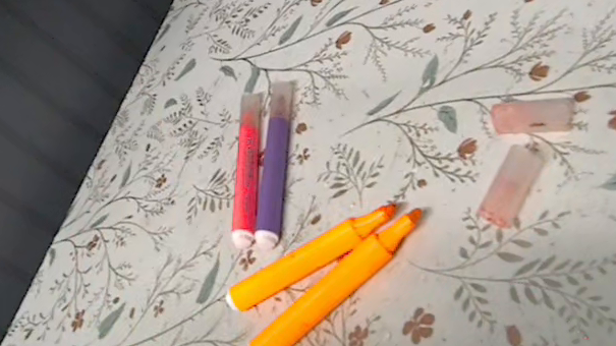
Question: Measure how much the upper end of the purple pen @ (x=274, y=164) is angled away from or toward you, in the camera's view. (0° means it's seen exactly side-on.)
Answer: Away by 41 deg

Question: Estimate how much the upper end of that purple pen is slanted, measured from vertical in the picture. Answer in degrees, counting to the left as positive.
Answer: -6

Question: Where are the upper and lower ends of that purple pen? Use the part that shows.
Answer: (x=283, y=81) and (x=265, y=249)

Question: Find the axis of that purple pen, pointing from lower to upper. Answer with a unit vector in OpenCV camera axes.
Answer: x=0.06, y=-0.77, z=0.64

